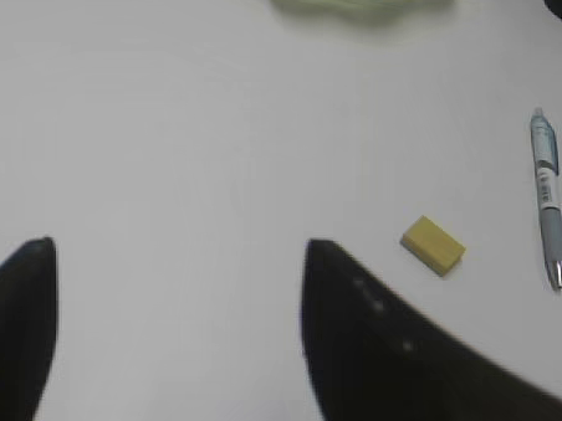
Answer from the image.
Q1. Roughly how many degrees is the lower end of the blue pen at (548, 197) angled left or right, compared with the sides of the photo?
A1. right by 5°

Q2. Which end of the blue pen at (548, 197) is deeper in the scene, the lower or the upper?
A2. the upper end

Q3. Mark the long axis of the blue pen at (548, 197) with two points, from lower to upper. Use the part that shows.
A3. (556, 289) and (540, 108)

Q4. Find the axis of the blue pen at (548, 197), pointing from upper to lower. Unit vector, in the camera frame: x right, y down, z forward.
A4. x=-0.20, y=0.81, z=-0.55

